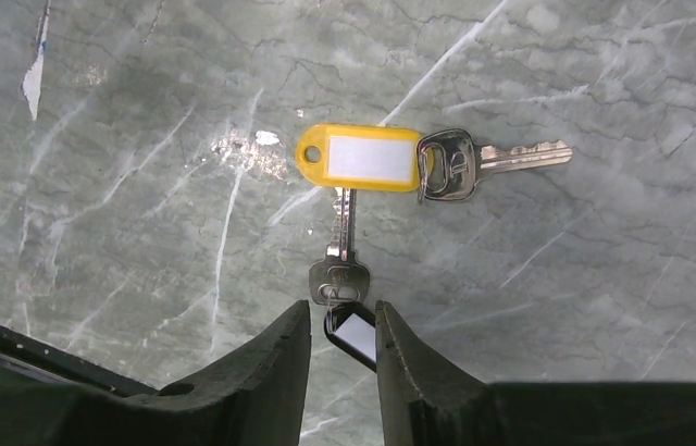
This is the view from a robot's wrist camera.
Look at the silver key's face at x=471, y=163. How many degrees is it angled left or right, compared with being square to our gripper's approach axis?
Left by 3°
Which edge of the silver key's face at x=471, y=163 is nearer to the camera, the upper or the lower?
Upper
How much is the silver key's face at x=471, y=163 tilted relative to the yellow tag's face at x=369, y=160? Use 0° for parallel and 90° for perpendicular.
2°
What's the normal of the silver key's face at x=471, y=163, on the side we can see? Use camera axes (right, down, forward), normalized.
x=-0.07, y=0.29, z=-0.96
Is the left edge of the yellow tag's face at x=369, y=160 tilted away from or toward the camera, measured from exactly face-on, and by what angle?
Away by 1°
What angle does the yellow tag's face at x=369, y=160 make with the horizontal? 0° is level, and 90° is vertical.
4°
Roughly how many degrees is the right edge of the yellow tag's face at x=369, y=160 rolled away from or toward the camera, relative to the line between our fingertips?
Toward by 2°
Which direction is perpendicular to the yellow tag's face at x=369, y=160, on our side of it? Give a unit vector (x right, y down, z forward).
x=-0.07, y=0.25, z=-0.96
